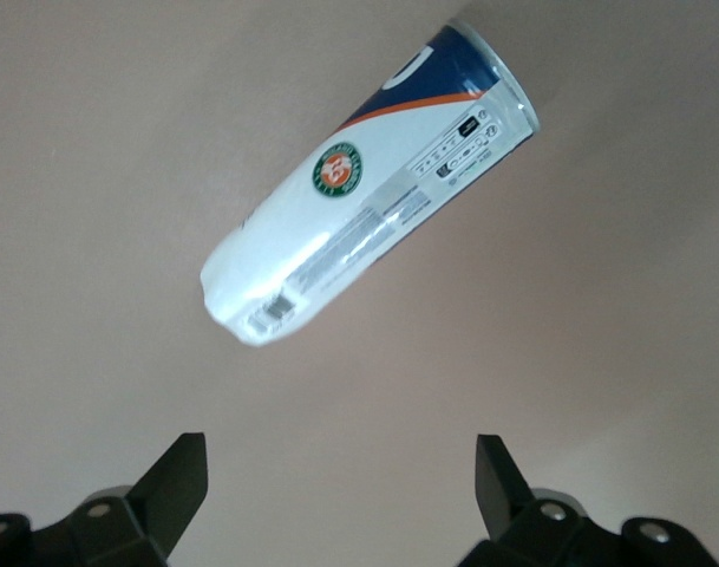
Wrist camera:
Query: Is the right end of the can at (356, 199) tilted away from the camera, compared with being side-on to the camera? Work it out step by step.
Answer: Ends: right (502, 62); left (222, 326)
Axis, left to right (right, down, forward): [0.72, -0.62, -0.32]
Result: Nope.
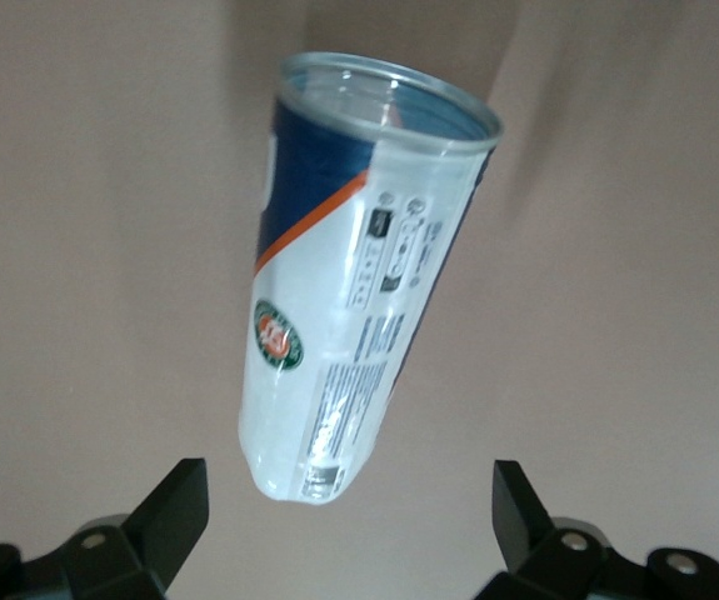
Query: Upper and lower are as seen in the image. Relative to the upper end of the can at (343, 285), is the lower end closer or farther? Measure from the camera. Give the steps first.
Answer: Ends: lower (286, 501); upper (400, 66)
Axis, upper to lower (right, down, forward): [-0.23, 0.76, 0.61]
Result: Farther.
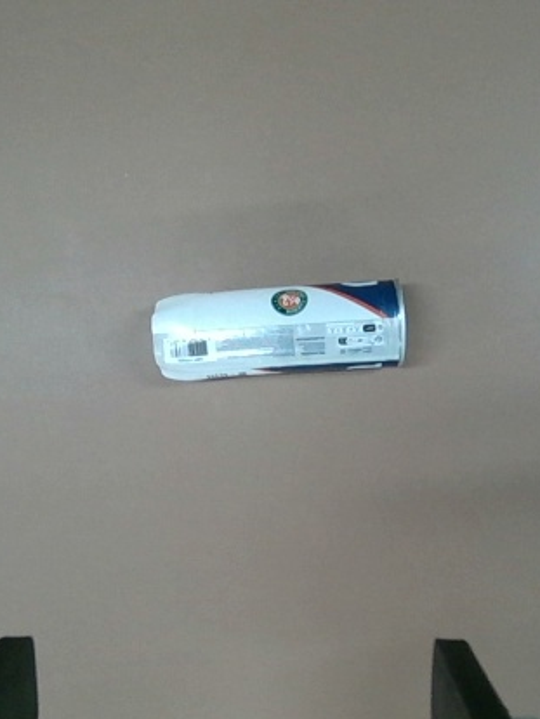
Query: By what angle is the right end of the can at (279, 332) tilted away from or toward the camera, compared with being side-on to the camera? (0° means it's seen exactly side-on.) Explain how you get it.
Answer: Ends: right (405, 324); left (153, 339)
Axis, left to right (right, down, forward): [1.00, -0.06, -0.08]
Result: Toward by 4 degrees.
